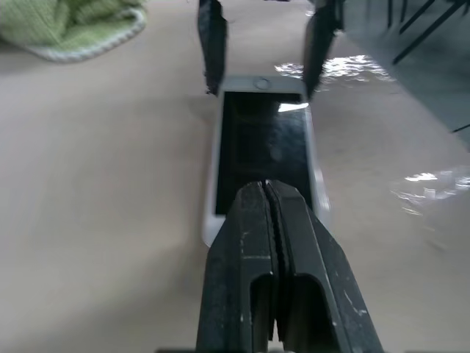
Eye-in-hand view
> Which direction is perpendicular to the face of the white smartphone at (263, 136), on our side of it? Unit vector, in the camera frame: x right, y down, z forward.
x=0.02, y=-0.58, z=-0.81
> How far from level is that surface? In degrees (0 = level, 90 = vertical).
4 degrees.
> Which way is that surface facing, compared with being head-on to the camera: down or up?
Up.
